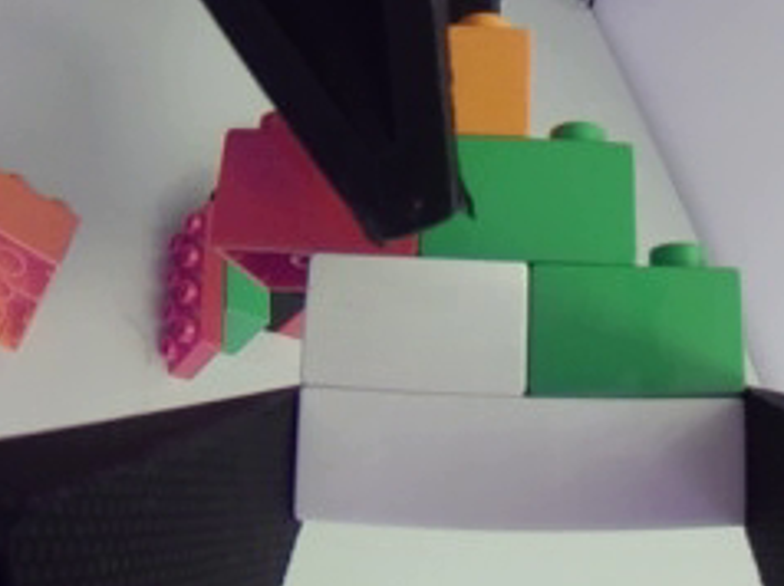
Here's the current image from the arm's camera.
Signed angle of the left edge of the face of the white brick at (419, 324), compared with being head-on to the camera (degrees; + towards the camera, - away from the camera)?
-8
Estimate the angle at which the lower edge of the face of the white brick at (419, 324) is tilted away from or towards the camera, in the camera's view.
8° towards the camera
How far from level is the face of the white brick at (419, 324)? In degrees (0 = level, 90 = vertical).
53°
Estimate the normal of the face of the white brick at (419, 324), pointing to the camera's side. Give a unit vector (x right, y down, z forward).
(-0.17, -0.17, -0.97)
